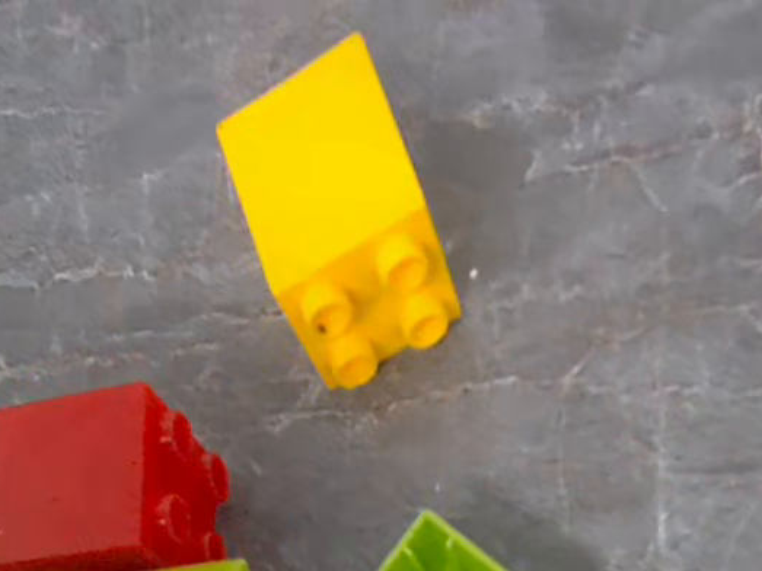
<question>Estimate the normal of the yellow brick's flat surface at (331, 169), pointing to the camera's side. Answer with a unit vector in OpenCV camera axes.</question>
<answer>[-0.31, -0.54, -0.78]</answer>
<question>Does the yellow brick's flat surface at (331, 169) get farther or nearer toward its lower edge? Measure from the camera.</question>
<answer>nearer</answer>
